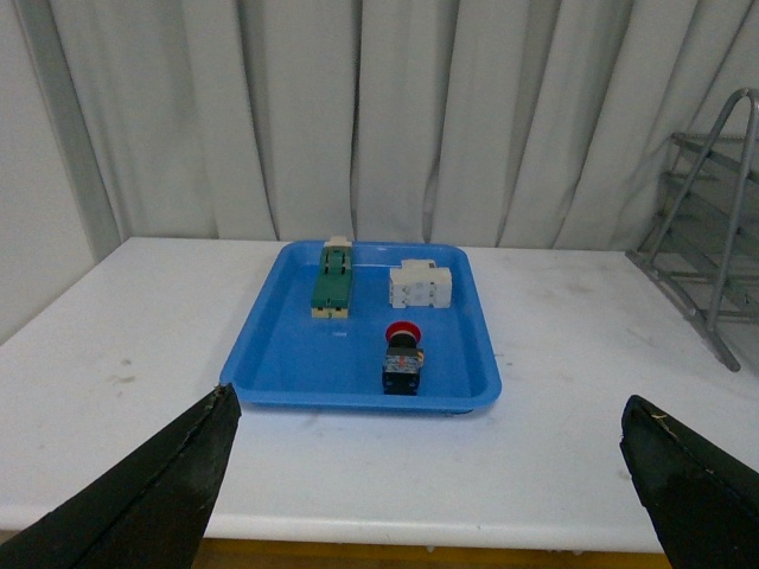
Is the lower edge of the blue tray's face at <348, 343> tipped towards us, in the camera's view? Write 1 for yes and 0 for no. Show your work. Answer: Normal (right, down, forward): x=0.02, y=-0.86, z=-0.52
Result: 1
